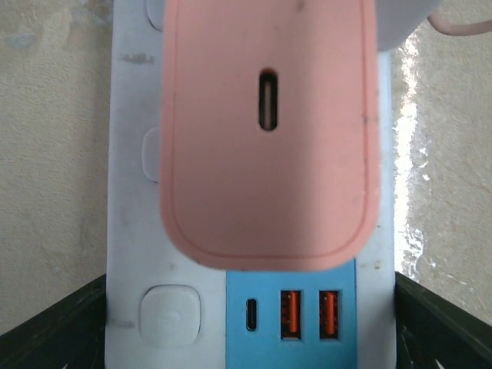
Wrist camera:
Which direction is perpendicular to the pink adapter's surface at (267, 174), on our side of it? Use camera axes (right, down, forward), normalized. x=-0.02, y=-0.04, z=-1.00
